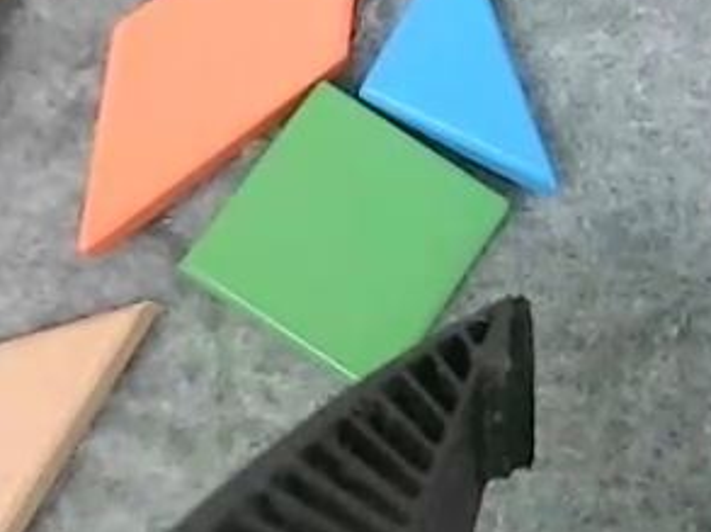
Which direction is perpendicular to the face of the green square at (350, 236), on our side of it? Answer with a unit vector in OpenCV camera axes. (-0.08, -0.14, -0.99)
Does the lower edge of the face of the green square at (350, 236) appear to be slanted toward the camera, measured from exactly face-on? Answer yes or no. Yes.
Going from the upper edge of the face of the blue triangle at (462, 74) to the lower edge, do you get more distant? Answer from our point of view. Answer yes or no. No.
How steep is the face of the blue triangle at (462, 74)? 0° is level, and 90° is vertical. 1 deg.
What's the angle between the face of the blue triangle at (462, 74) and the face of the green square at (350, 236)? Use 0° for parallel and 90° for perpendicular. 1 deg.
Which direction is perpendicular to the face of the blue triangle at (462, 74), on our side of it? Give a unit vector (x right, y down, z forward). (-0.08, -0.16, -0.98)
